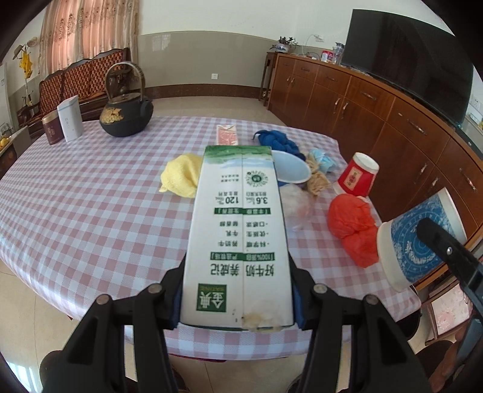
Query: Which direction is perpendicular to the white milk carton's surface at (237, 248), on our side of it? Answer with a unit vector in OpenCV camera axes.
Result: x=0.02, y=-0.62, z=-0.79
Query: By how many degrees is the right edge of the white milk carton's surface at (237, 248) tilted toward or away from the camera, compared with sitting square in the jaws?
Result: Toward the camera by 1°.
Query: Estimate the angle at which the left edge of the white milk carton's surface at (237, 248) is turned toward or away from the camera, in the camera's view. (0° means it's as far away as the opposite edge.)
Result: 0°.
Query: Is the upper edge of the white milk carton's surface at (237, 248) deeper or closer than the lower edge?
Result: Deeper.
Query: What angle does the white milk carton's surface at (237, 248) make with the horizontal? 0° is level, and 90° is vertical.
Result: 10°.
